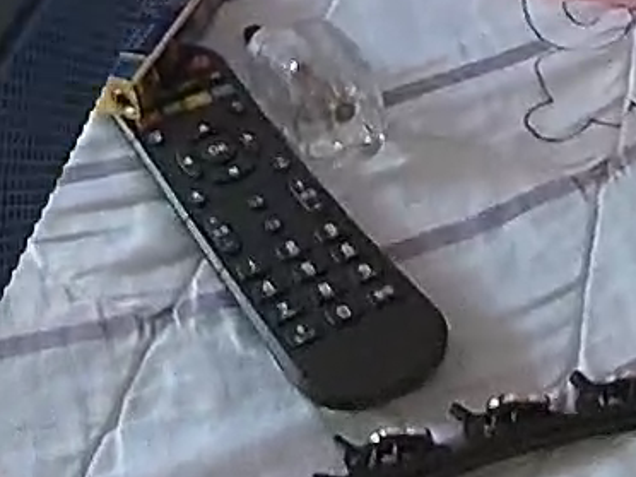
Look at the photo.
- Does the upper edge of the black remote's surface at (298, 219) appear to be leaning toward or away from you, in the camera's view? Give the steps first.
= Normal (right, down, forward): [-0.07, -0.58, -0.81]
Result: away
